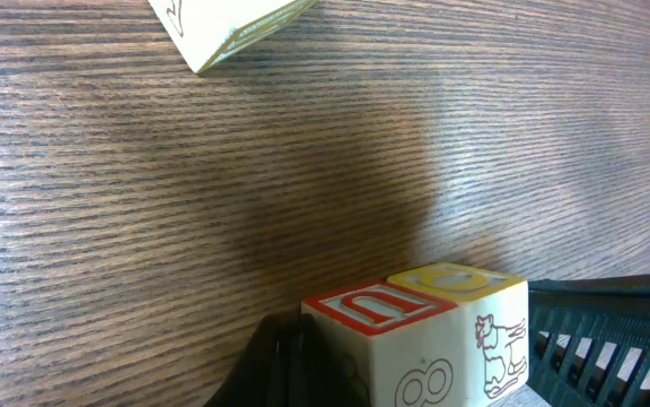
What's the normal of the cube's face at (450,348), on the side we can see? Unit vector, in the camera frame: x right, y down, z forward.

[0.55, 0.03, -0.83]

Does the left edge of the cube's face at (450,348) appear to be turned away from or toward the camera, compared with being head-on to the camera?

Toward the camera.

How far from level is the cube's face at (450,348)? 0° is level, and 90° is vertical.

1°.

